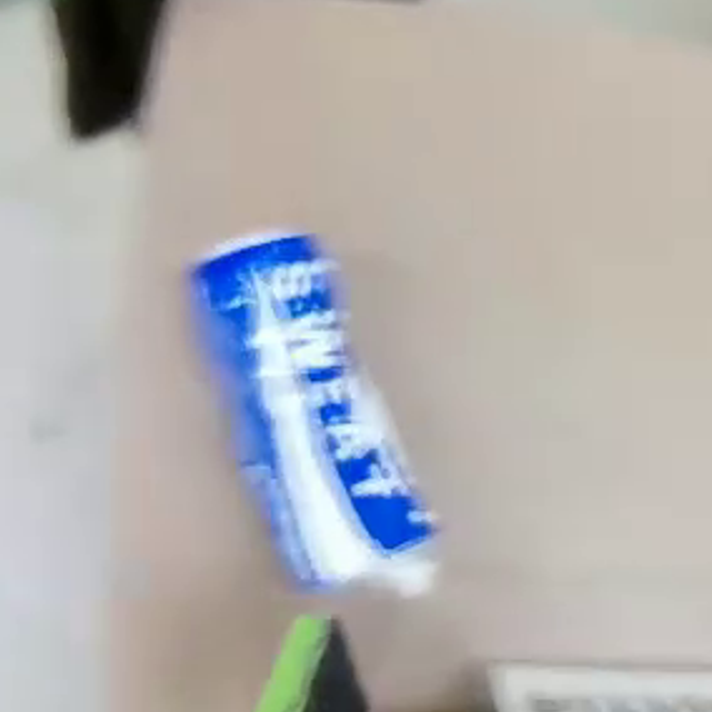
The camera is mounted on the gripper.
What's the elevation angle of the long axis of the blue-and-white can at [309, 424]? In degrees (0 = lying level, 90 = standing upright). 2°
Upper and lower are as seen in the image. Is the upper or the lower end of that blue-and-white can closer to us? The lower end
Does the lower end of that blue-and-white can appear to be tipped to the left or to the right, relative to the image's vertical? To the right
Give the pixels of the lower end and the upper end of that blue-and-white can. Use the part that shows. [380, 607] and [245, 239]
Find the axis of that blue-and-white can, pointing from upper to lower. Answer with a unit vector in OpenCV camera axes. (0.34, 0.91, -0.24)
